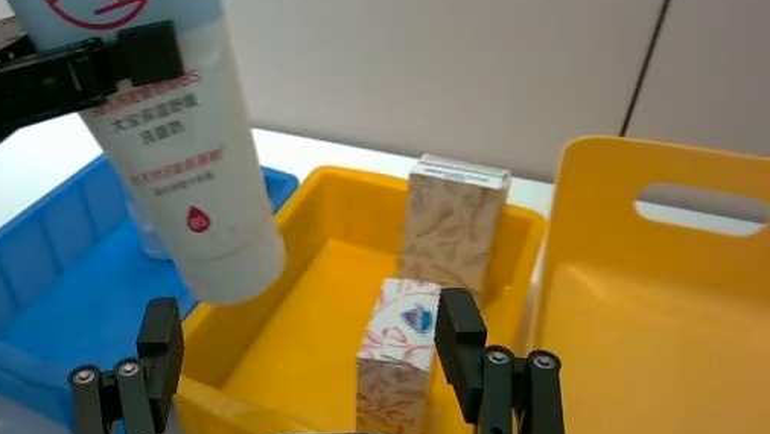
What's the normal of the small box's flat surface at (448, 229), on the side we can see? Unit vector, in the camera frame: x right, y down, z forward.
(-0.35, 0.46, -0.82)
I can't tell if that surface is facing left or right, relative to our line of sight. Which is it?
left
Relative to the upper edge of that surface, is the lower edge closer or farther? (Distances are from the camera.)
farther
